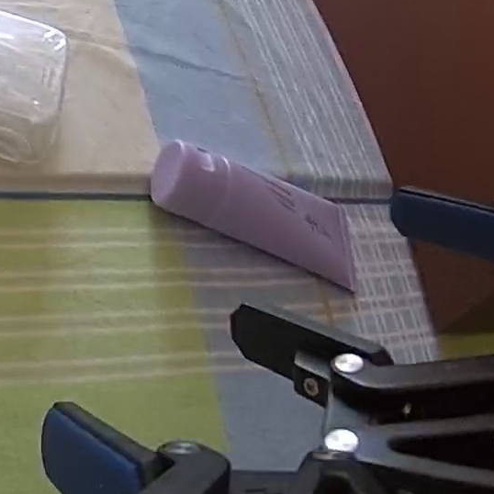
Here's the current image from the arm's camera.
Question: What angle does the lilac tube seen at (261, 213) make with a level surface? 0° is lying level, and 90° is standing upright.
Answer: 9°.

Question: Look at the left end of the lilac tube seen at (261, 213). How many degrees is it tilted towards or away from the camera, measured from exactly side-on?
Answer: 37° towards.

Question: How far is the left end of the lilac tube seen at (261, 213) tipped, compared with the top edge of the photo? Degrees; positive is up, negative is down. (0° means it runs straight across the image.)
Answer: 25

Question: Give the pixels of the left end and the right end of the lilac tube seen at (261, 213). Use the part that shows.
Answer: (154, 166) and (365, 264)

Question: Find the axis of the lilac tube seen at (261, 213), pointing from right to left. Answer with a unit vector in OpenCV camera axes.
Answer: (-0.76, -0.30, -0.58)

